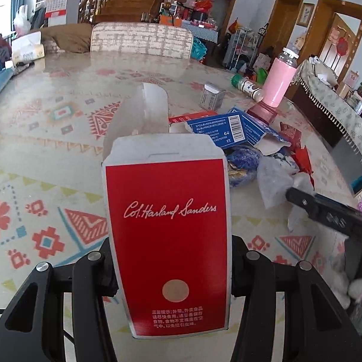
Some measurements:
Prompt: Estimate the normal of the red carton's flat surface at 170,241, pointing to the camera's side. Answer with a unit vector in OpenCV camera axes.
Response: (0.12, -0.11, -0.99)

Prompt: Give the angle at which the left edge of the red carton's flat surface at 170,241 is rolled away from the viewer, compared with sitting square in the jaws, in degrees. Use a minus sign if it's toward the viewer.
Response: -4

